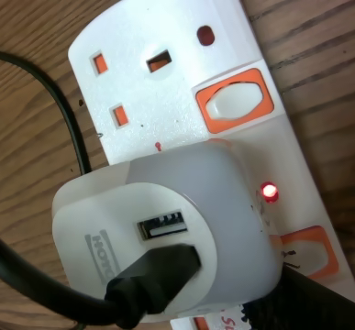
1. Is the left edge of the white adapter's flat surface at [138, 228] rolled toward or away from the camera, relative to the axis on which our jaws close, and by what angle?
Away by 31 deg.
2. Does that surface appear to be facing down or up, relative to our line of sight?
Down.
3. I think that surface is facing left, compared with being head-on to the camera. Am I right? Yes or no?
Yes.
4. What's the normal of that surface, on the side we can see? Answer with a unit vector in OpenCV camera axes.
[-0.33, 0.14, -0.94]
